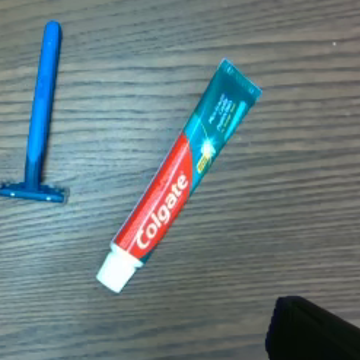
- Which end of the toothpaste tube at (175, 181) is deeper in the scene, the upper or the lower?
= upper
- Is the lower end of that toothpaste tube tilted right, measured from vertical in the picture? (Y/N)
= N
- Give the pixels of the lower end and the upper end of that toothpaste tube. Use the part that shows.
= (106, 286) and (247, 70)
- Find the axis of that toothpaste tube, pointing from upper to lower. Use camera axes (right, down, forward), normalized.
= [-0.53, 0.83, -0.18]
